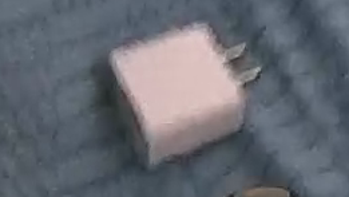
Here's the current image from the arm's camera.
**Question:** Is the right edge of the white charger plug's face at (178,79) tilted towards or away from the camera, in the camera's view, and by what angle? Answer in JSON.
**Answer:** {"direction": "away", "degrees": 8}

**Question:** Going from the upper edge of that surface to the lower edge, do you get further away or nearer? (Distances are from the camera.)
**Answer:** nearer

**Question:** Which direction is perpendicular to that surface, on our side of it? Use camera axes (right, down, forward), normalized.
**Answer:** x=0.10, y=-0.55, z=-0.83

